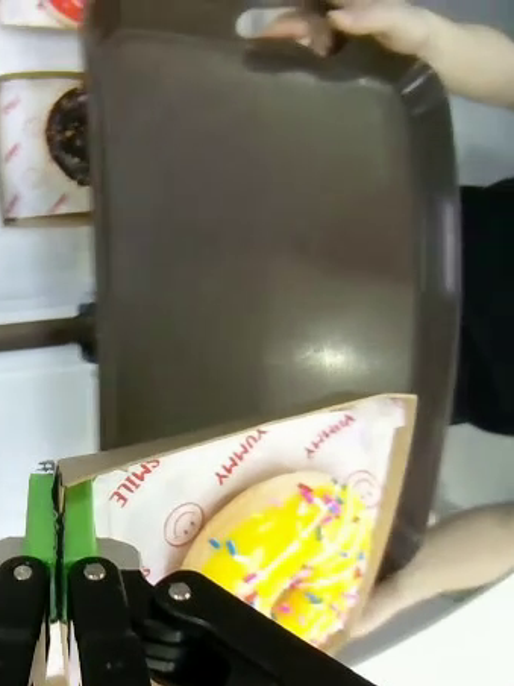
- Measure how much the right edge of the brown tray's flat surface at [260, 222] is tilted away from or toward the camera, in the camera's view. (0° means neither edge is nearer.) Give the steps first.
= Normal (right, down, forward): (0.58, 0.11, -0.81)
Result: away by 36 degrees
